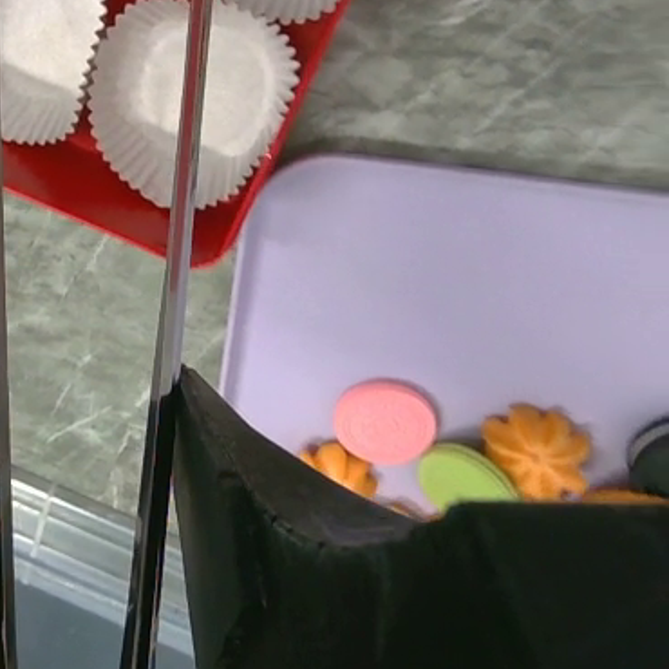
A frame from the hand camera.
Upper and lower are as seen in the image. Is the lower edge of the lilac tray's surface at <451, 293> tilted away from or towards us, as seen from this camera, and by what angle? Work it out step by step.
Normal (right, down, forward): [-0.03, 0.52, -0.85]
Result: Away from us by 29 deg
